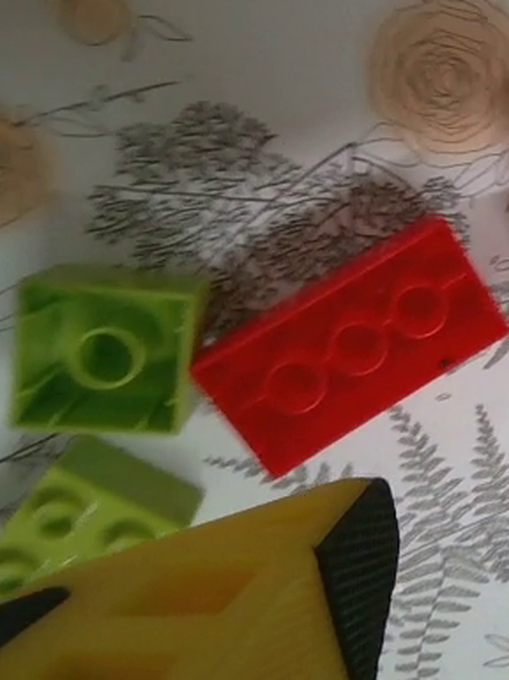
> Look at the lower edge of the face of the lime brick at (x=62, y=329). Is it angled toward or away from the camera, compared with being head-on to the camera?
away
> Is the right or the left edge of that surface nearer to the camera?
right
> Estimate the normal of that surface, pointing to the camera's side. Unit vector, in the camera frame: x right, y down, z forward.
(-0.13, 0.31, -0.94)
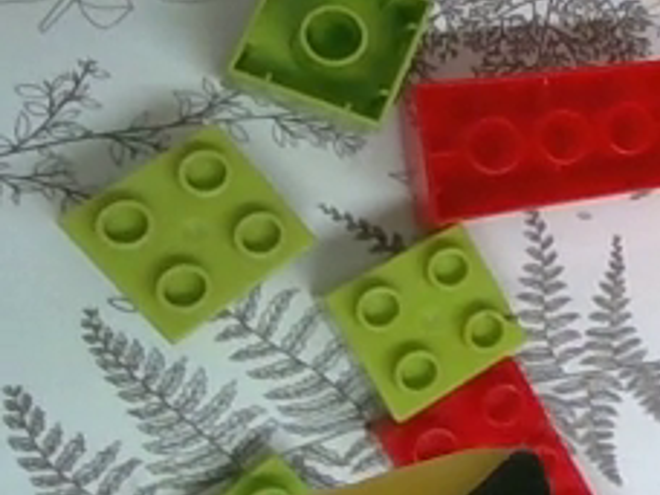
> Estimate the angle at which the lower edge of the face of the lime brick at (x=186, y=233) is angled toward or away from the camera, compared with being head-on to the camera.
toward by 4°
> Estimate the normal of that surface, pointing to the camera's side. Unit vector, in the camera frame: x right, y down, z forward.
(0.12, -0.06, -0.99)
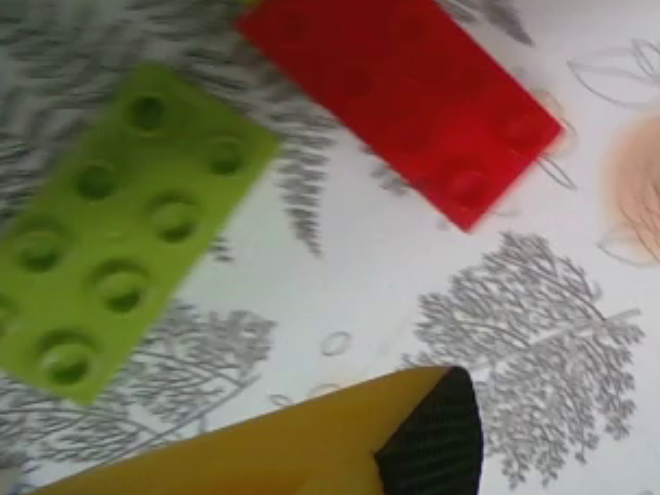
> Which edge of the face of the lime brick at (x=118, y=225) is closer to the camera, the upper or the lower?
upper
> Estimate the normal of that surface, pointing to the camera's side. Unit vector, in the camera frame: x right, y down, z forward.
(-0.01, 0.19, -0.98)
